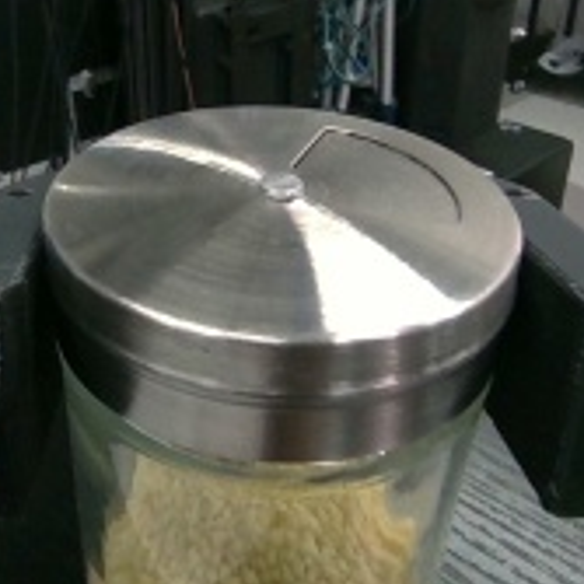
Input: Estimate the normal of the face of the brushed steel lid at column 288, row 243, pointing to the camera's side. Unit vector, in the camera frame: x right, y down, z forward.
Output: (0.09, -0.78, -0.62)
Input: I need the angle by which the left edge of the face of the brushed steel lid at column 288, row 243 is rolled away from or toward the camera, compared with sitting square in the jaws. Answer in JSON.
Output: {"direction": "none", "degrees": 0}
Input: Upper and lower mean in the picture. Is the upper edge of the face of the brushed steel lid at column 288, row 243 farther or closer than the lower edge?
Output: Farther
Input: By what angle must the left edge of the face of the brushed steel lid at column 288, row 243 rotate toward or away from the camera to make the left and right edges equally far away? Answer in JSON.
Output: {"turn": "away", "degrees": 8}
